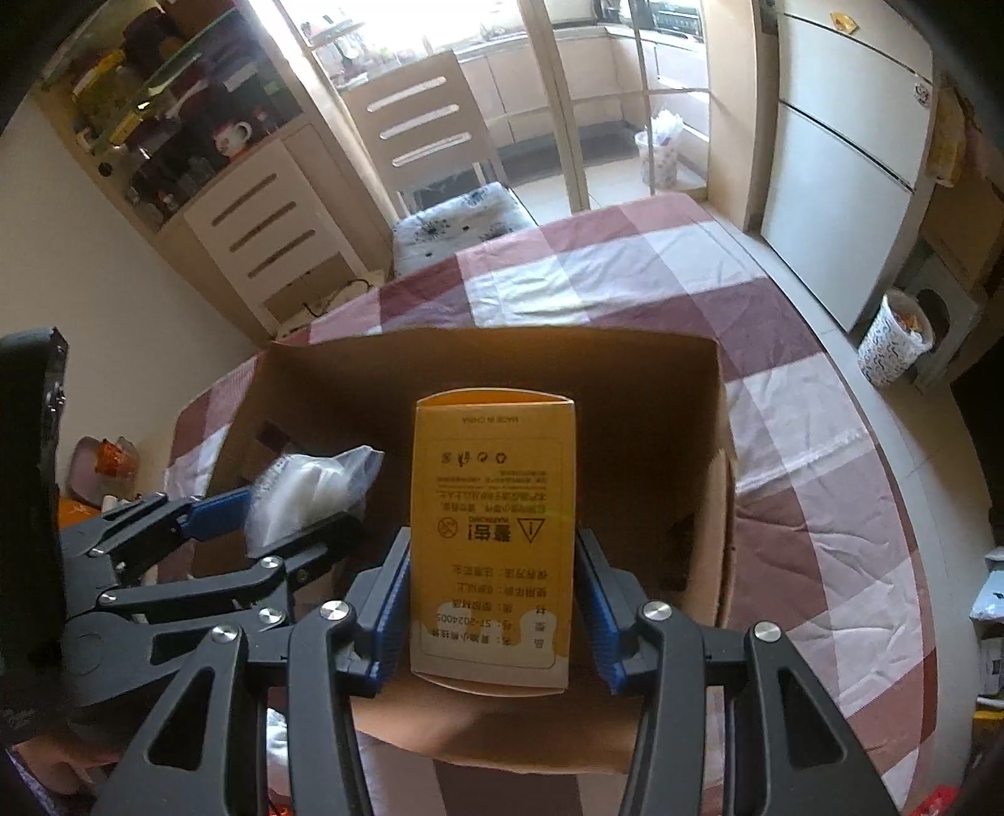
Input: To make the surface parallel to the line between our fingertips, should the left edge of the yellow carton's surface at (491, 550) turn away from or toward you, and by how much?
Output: Turn it 12° toward me.
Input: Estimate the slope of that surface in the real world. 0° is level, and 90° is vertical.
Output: 15°.
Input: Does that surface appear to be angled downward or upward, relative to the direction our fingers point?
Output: Upward.
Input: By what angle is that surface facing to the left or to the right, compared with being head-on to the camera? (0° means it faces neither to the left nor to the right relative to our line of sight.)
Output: 12° to the left.
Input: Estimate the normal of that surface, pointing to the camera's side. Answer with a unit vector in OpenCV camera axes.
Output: x=-0.19, y=-0.24, z=-0.95
